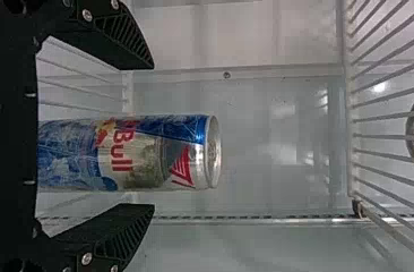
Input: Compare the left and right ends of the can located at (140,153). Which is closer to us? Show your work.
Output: Ends: right (221,150); left (37,156)
Axis, left to right (right, down, forward): [0.98, -0.04, -0.21]
Result: The right end.
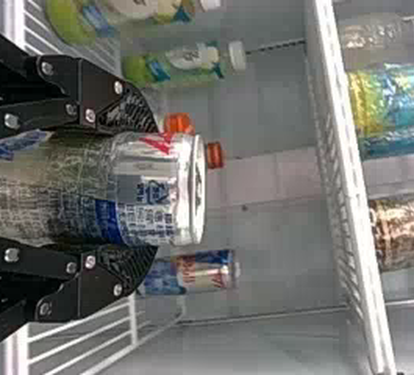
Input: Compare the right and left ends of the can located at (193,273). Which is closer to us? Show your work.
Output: Ends: right (239,268); left (144,279)
Axis, left to right (right, down, forward): [0.94, -0.14, -0.30]
Result: The right end.
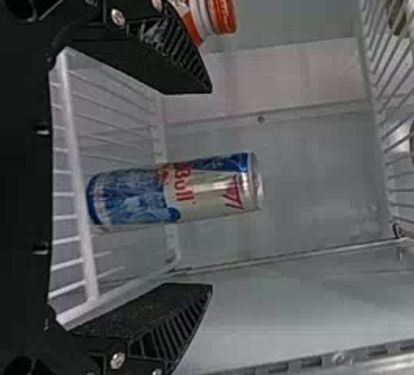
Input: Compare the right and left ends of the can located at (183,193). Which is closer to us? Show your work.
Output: Ends: right (261,182); left (89,206)
Axis, left to right (right, down, forward): [0.94, -0.14, -0.30]
Result: The right end.
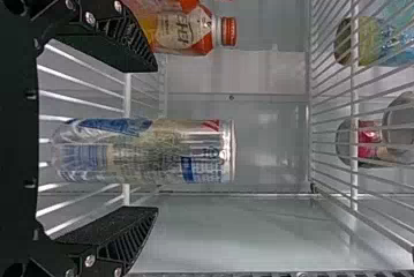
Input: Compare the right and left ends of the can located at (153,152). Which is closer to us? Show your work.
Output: Ends: right (234,150); left (52,153)
Axis, left to right (right, down, forward): [0.99, -0.01, -0.12]
Result: The right end.
